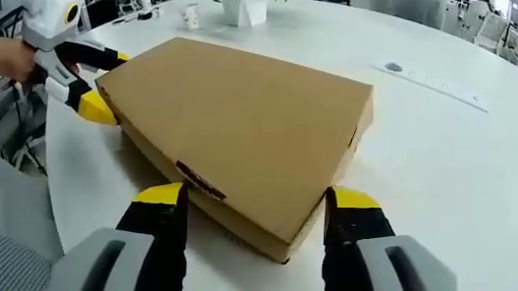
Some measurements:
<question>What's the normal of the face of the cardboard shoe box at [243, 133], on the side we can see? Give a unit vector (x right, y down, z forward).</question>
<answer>[-0.08, -0.66, -0.75]</answer>
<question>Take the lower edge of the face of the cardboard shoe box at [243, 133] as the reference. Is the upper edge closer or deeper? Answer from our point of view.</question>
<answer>deeper</answer>
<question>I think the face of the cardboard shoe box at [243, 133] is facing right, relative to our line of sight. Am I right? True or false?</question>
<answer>false</answer>
